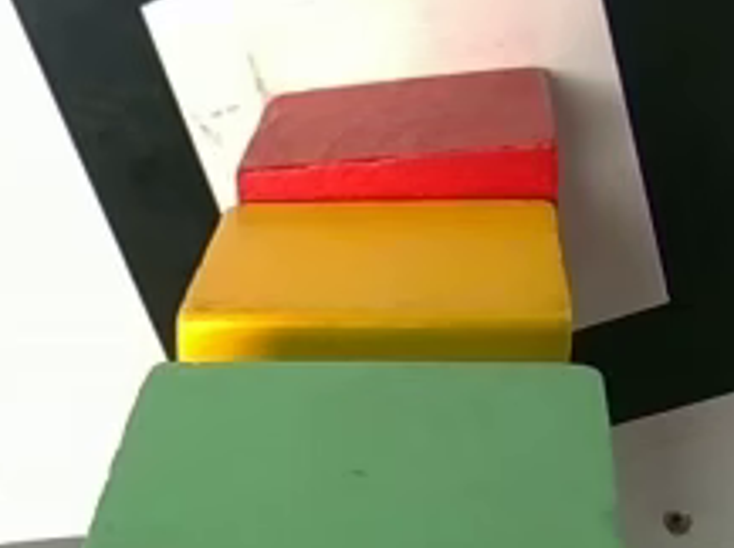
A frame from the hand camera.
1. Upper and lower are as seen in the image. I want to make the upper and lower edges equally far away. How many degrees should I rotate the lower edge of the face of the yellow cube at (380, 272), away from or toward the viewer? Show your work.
Normal (right, down, forward): (-0.02, -0.93, -0.38)
Result: Turn it away from the viewer by 68°.
